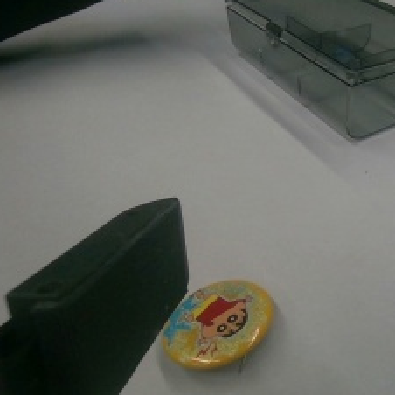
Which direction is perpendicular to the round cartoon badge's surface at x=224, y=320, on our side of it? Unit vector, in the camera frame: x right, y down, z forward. [-0.22, -0.84, -0.50]
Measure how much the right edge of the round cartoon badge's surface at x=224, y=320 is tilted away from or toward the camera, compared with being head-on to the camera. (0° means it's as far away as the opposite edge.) 16 degrees toward
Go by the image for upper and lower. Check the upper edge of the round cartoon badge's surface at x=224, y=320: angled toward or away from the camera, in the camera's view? away
